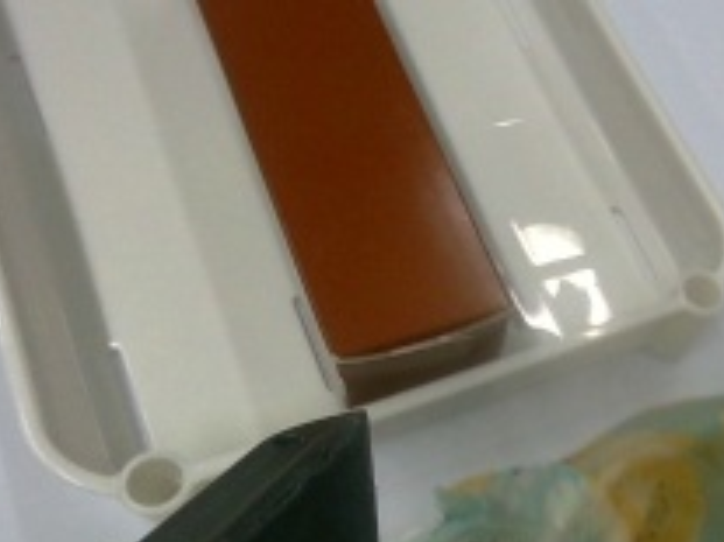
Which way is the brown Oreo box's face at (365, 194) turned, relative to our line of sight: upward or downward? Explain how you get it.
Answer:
Normal (right, down, forward): [-0.06, -0.50, -0.86]
Result: Upward.
